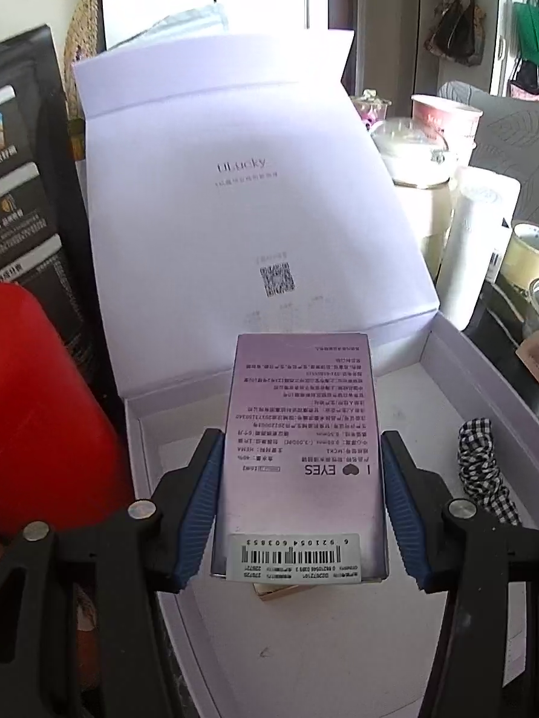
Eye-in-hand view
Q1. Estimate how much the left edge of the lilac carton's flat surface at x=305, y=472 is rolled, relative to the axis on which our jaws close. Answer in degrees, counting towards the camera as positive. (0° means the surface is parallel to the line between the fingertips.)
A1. 0

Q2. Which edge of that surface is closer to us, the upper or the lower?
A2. The lower edge.

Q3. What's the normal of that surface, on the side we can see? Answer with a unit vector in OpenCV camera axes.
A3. [-0.05, -0.59, -0.81]

